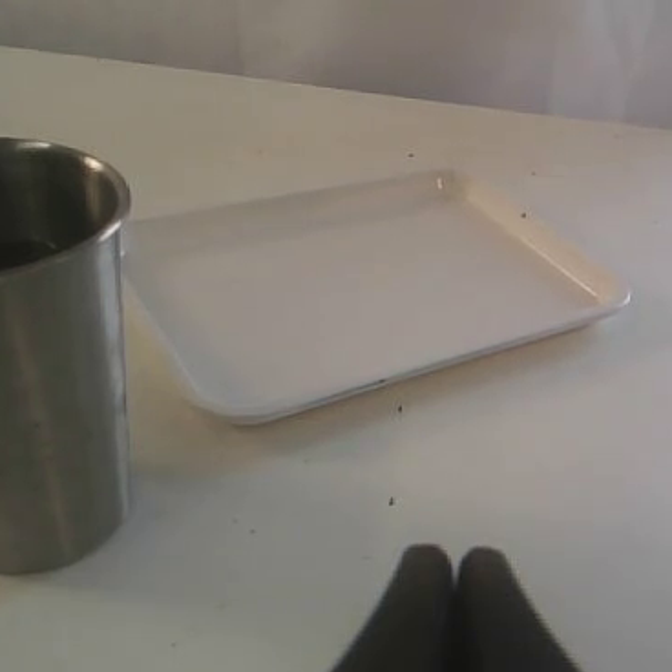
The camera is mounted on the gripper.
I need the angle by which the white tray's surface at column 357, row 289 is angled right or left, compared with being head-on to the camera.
Right by 4°.
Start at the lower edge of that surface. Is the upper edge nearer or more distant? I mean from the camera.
More distant.
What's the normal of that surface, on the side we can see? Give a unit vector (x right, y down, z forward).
x=0.02, y=-0.83, z=-0.56
